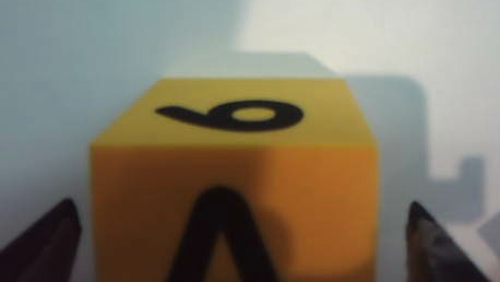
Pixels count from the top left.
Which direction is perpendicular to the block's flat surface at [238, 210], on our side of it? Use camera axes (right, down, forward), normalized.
(-0.05, 0.31, -0.95)
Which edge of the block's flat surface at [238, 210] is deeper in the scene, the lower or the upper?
The lower edge
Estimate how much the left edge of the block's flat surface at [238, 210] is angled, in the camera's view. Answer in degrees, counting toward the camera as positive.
-4
